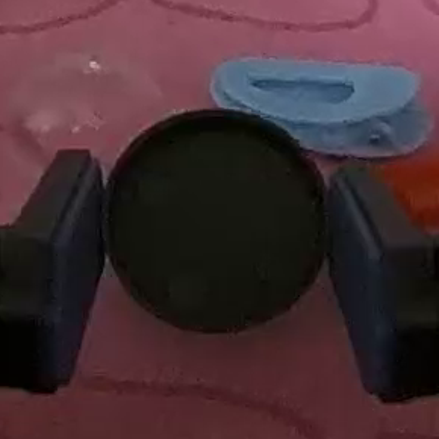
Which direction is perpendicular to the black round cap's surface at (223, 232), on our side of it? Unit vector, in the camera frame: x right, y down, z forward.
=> (-0.07, 0.08, -0.99)
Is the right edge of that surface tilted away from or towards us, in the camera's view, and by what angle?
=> Towards by 4 degrees.
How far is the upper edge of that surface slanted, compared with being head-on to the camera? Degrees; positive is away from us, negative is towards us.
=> -5
